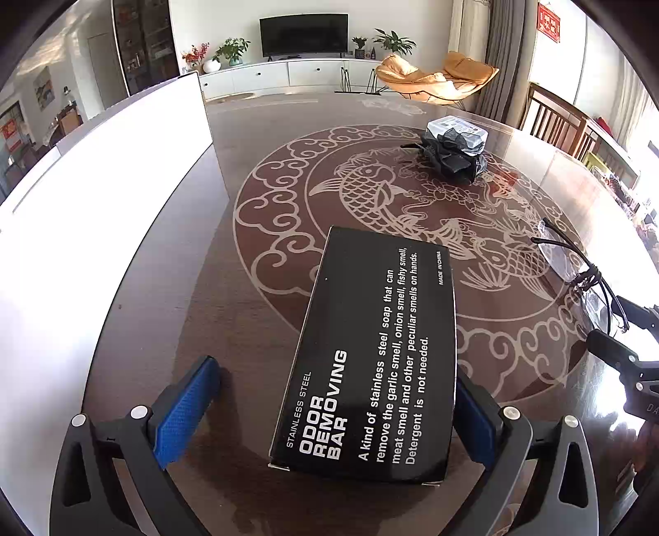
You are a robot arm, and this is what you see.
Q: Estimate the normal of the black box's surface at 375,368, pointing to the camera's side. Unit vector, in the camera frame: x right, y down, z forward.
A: (0.04, -0.62, -0.78)
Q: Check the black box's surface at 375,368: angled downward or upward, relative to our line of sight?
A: upward
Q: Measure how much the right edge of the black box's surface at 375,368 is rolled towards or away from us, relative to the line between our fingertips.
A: 0°
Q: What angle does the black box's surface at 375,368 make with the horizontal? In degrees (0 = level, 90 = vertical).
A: 2°
